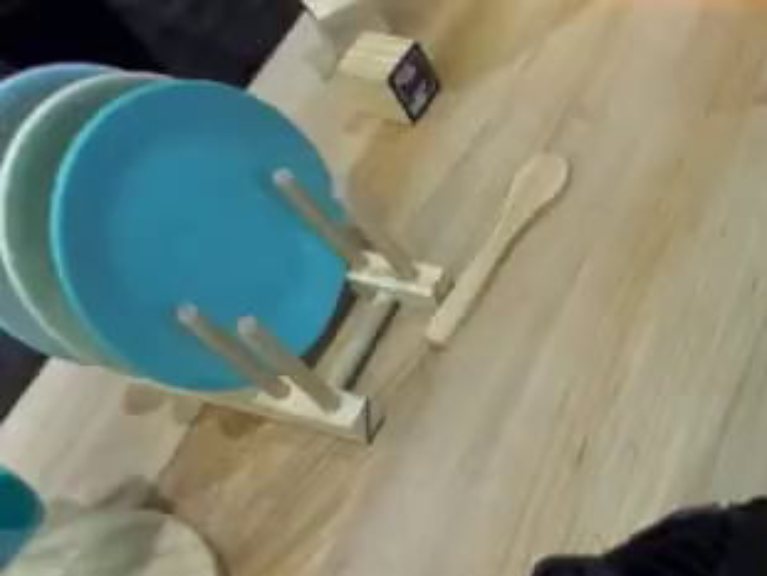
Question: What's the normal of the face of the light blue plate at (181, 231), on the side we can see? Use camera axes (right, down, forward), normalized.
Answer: (0.70, 0.10, -0.71)

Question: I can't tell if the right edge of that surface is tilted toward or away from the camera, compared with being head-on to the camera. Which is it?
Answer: Away

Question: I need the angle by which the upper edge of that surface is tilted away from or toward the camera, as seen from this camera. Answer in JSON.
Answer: {"direction": "toward", "degrees": 5}

